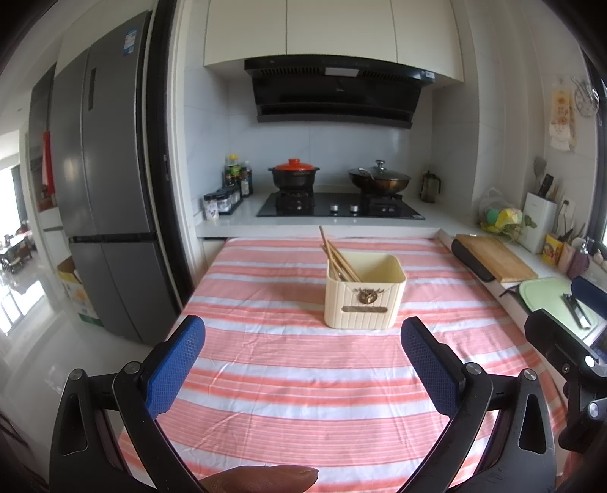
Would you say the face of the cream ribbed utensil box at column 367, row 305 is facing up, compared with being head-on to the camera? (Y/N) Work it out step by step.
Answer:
Normal (right, down, forward): (-0.11, 0.43, -0.89)
Result: N
